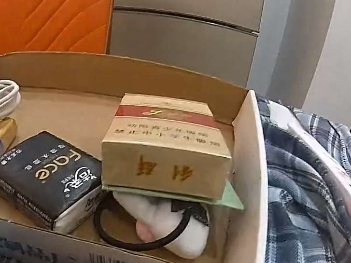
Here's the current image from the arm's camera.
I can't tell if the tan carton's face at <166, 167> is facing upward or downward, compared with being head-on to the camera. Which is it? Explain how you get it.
Normal (right, down, forward): (0.03, 0.34, -0.94)
Result: Down
